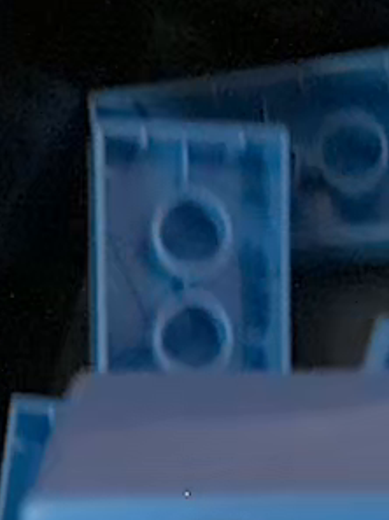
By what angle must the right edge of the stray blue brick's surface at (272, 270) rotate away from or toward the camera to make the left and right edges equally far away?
Turn it 8° away from the camera

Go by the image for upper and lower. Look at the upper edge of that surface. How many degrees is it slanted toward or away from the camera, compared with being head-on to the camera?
7° away

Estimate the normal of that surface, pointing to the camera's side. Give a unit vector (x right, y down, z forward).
(-0.20, -0.13, -0.97)

